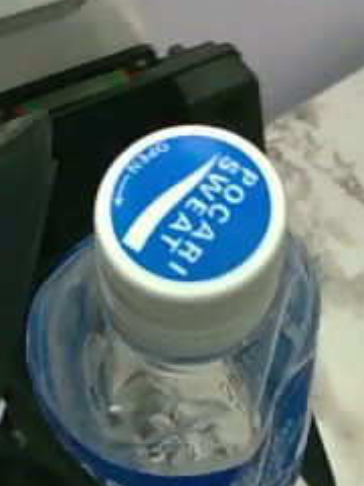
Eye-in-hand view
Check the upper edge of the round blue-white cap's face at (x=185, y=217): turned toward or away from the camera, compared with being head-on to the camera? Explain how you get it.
Normal (right, down, forward): (-0.05, -0.35, -0.94)
Result: Away.
